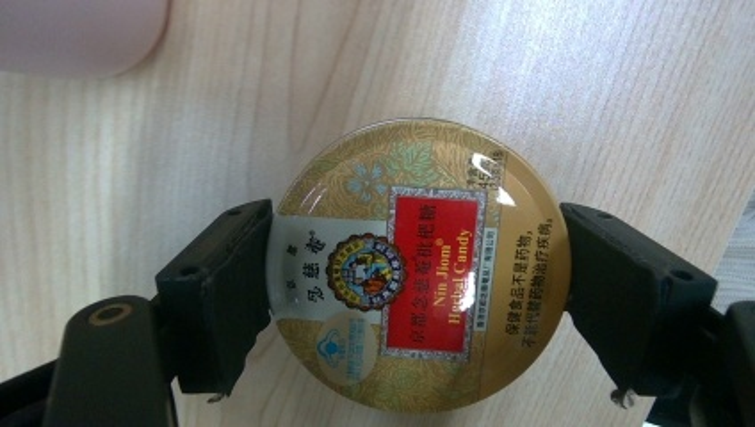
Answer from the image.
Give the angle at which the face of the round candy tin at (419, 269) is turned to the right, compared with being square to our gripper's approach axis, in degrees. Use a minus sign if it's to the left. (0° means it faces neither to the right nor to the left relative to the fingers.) -3
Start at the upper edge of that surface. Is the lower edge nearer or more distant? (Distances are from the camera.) More distant.
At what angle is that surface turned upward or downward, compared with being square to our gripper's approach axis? 7° upward.
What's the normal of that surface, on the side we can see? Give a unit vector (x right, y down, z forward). x=-0.06, y=0.18, z=-0.98
